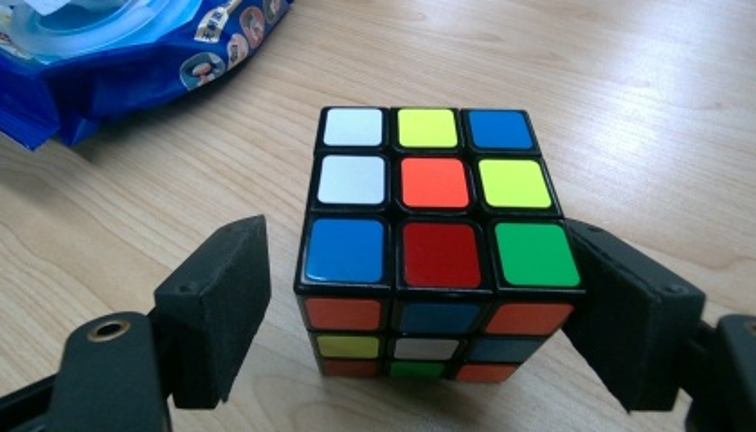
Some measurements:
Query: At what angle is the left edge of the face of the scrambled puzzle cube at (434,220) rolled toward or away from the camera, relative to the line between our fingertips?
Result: 2 deg toward.
